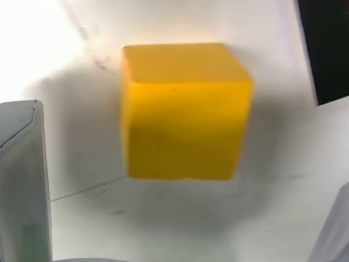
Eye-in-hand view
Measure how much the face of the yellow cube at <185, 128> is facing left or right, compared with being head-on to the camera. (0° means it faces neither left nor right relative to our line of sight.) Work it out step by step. Normal (right, down, forward): x=0.14, y=0.50, z=-0.86
Result: 10 deg right
